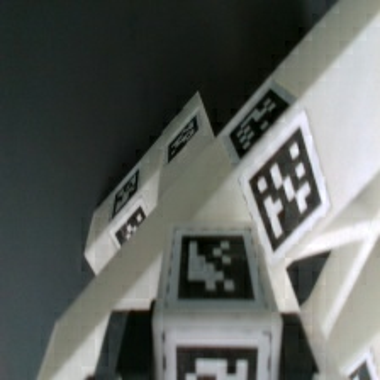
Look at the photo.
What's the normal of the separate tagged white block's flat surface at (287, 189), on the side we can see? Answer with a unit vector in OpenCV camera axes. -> x=0.05, y=0.35, z=-0.94
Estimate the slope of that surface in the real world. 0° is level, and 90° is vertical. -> 1°.
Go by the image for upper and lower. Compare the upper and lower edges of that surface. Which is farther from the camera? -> Lower.
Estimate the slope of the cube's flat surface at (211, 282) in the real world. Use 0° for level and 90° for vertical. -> 89°.
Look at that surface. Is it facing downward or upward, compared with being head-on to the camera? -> Up.
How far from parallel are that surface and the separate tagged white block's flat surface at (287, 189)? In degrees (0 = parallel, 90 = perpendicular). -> 88°.
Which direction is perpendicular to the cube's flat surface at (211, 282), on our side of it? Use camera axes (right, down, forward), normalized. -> x=0.00, y=-0.92, z=-0.39
